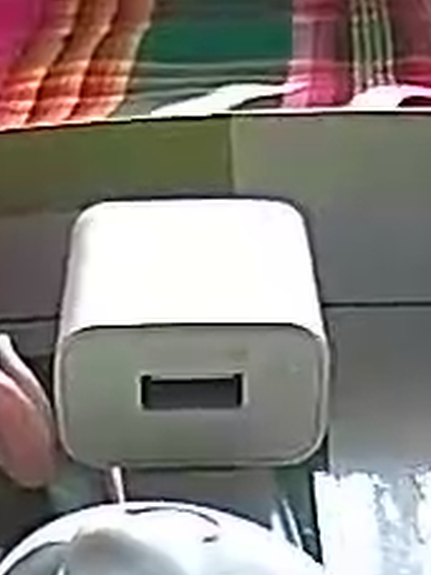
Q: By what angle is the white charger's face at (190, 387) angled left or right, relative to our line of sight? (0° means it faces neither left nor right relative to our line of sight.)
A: 0 degrees
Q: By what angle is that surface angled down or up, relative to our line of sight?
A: down by 27 degrees
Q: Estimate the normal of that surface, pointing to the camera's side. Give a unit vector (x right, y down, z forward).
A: x=0.02, y=0.40, z=-0.92
